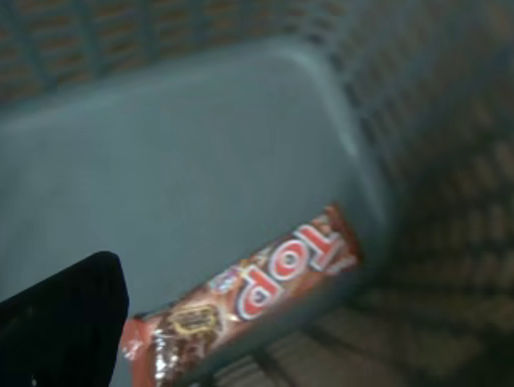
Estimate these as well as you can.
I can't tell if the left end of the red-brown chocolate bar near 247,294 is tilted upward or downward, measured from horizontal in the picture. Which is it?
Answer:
Downward.
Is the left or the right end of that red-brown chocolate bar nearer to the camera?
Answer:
The left end.
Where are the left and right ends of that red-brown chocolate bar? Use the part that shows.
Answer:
127,371 and 349,227
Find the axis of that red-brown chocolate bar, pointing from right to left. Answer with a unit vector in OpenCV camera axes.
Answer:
[-0.85, 0.46, -0.24]
